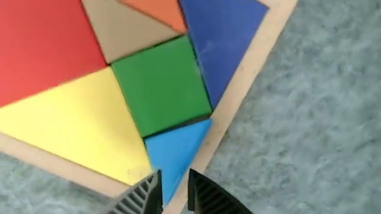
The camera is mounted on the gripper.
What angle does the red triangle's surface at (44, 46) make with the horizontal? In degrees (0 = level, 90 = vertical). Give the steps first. Normal (right, down, forward): (0.02, 0.25, -0.97)
Up: (0.01, 0.24, -0.97)
Result: 1°
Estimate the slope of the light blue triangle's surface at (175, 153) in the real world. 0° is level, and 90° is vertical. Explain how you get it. Normal (right, down, forward): (0.04, 0.24, -0.97)
Up: (0.01, 0.24, -0.97)
Result: 2°
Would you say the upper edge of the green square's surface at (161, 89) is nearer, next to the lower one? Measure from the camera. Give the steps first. Normal (right, down, forward): (0.03, 0.20, -0.98)
Result: Yep
